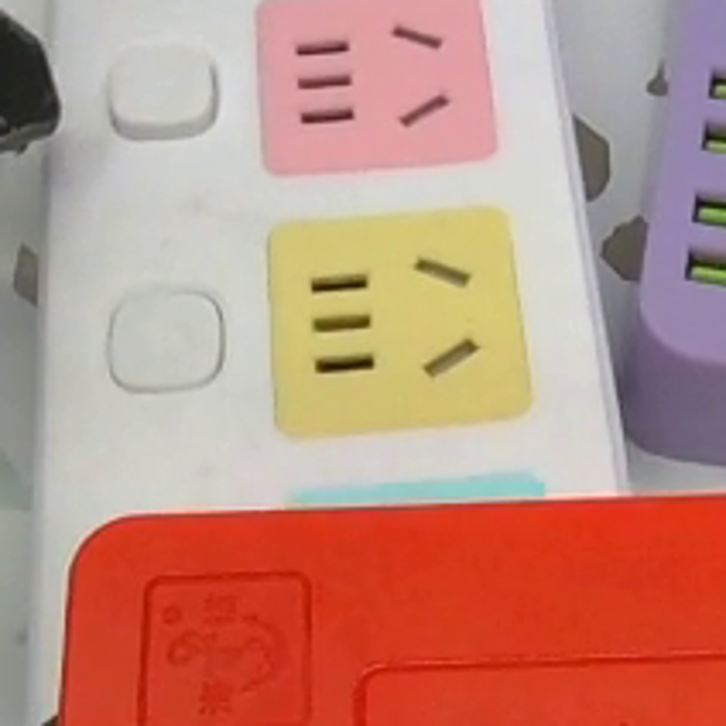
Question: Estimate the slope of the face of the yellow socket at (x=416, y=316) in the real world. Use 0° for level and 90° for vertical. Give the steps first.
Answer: Normal (right, down, forward): x=-0.07, y=-0.45, z=-0.89
Up: x=-0.03, y=-0.49, z=-0.87
Result: 3 deg

